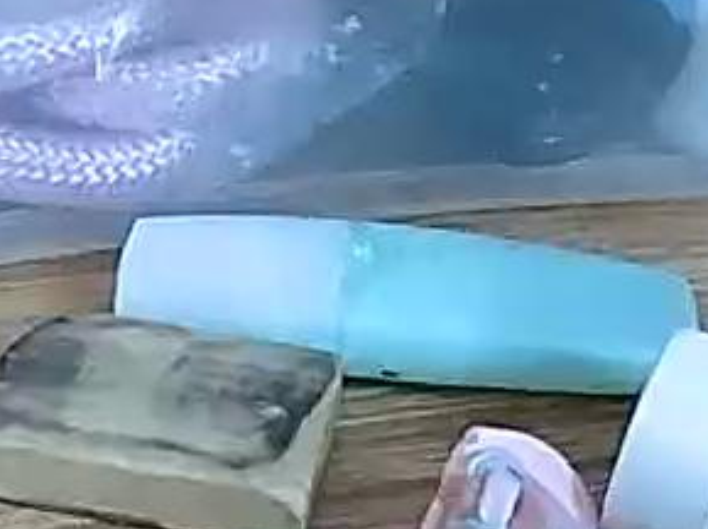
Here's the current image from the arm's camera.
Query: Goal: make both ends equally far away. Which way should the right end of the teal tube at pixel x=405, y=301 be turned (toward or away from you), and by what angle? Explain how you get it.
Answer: Ends: right x=691, y=354; left x=117, y=260
Axis, left to right (right, down, forward): (0.99, 0.16, 0.03)
Result: Turn it toward me by 4°
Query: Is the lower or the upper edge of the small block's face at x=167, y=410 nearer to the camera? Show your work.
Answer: Normal (right, down, forward): (0.08, -0.77, -0.63)
Result: Lower
